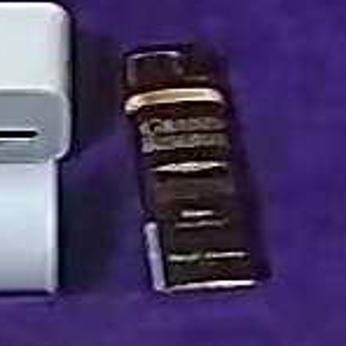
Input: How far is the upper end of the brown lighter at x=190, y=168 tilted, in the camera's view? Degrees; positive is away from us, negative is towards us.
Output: 36
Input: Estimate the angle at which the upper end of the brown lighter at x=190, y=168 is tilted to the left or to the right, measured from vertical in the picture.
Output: 12° to the left
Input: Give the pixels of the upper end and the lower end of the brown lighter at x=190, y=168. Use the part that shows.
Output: x=163, y=43 and x=217, y=294
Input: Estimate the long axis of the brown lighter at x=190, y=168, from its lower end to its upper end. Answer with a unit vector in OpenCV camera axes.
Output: (-0.16, -0.79, 0.59)
